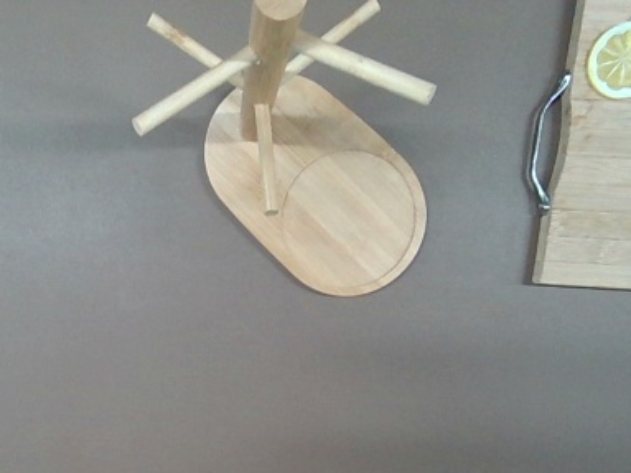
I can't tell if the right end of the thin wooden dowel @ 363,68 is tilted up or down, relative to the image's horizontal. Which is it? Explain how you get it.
Ends: right 433,96; left 294,40
Result: Down.
